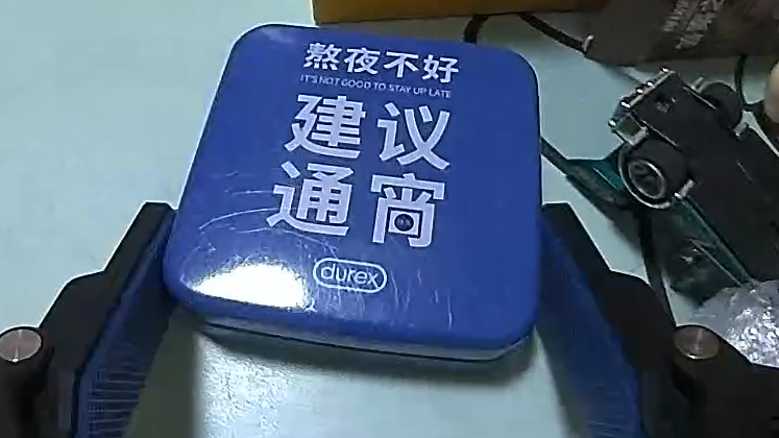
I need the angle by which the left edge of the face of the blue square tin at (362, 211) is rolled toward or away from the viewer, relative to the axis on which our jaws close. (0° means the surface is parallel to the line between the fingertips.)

away from the viewer by 1 degree

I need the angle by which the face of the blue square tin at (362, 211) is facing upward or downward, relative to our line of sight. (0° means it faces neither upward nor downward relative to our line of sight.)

upward by 24 degrees

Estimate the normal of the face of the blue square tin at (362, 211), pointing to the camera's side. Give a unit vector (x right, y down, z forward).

(0.04, -0.39, -0.92)

